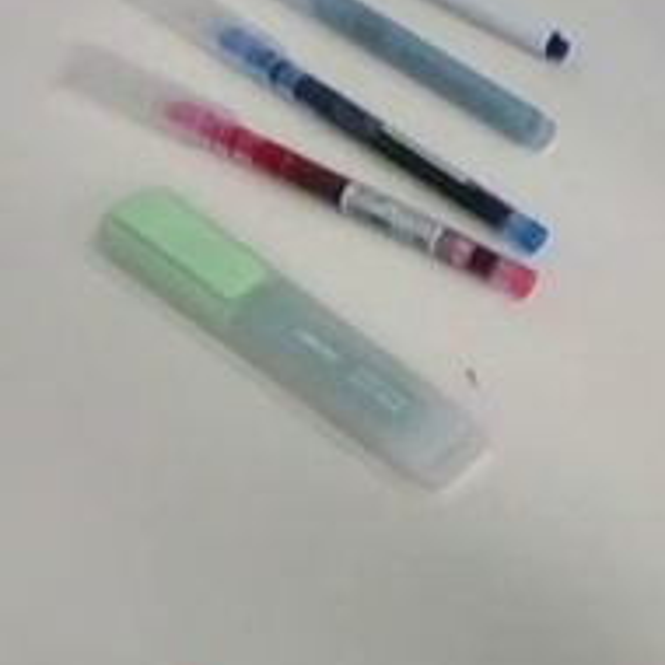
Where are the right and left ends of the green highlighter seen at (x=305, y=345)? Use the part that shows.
(x=467, y=468) and (x=118, y=203)
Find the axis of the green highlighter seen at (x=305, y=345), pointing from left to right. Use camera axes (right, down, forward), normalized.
(0.72, 0.61, -0.34)
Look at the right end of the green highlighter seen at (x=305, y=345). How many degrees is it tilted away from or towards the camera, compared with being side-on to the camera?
Towards by 21 degrees
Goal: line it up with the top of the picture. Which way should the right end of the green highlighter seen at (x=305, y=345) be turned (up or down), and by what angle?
Turn it up by 37 degrees
